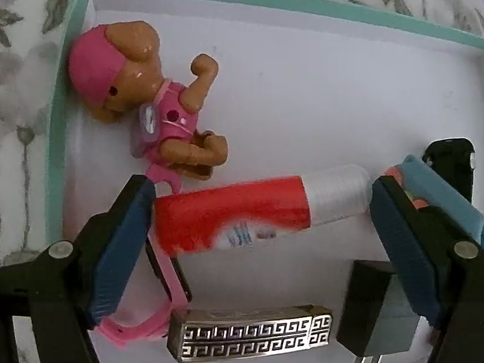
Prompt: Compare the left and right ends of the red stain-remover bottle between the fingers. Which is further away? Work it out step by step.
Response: Ends: left (x=156, y=231); right (x=371, y=182)
Axis, right to left (right, down, forward): [-0.97, 0.20, -0.14]
Result: right

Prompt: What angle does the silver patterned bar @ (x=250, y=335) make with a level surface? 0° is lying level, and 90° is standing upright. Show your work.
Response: Ends: left (x=167, y=338); right (x=333, y=322)
Axis, right to left (right, down, forward): [-0.86, -0.14, -0.49]
Up: [0.26, -0.02, -0.97]
Result: 14°

